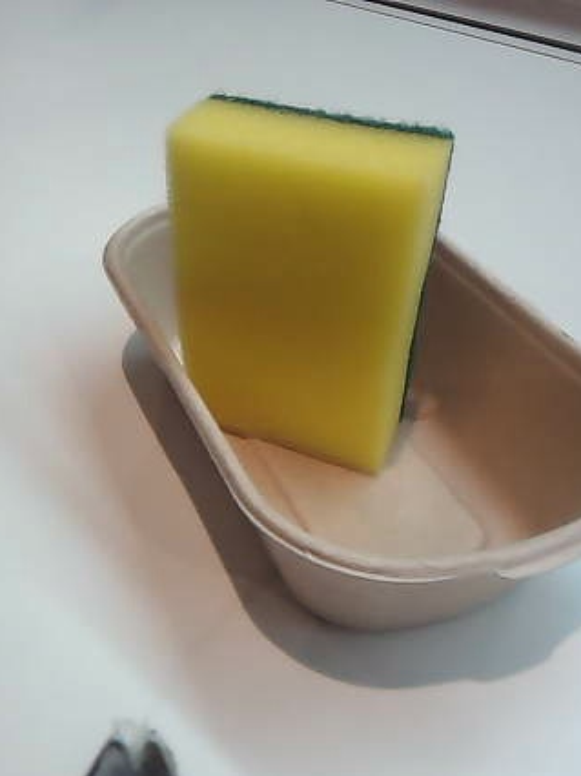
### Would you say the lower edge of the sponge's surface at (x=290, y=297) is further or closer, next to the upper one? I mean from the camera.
further

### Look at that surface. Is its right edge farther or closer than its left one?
closer

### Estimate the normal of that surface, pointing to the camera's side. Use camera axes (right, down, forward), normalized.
x=-0.36, y=0.61, z=-0.71

